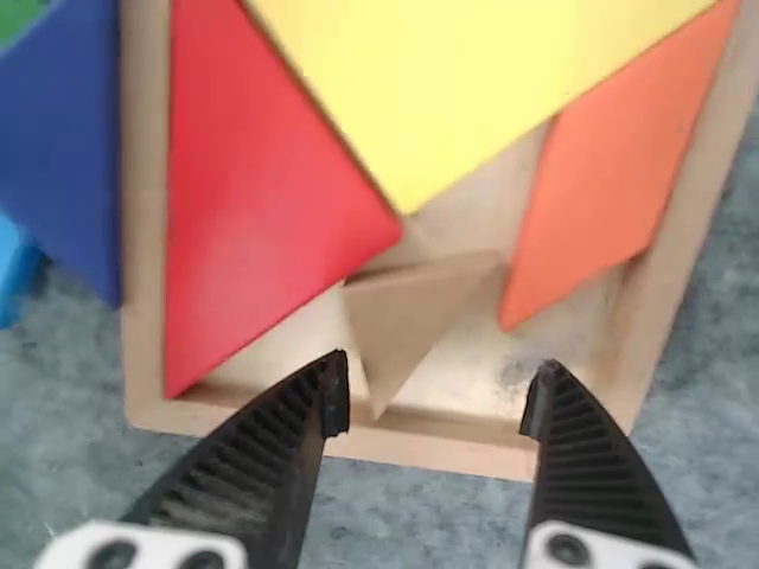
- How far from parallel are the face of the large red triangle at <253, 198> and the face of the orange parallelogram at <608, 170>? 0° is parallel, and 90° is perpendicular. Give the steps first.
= Normal (right, down, forward): [-0.09, 0.35, -0.93]
Other normal: [-0.10, 0.34, -0.94]
Result: 1 degree.
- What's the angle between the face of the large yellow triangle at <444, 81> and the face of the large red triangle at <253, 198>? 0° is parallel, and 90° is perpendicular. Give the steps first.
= Normal (right, down, forward): [-0.10, 0.35, -0.93]
Other normal: [-0.09, 0.35, -0.93]
Result: 0 degrees.
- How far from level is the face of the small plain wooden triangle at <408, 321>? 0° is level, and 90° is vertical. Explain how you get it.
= Normal (right, down, forward): [-0.04, 0.34, -0.94]
Up: [-0.07, 0.34, -0.94]
Result: 2 degrees.
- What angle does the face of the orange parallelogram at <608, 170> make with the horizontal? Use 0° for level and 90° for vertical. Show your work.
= Normal (right, down, forward): [-0.10, 0.34, -0.94]
Up: [-0.07, 0.34, -0.94]
Result: 2 degrees.
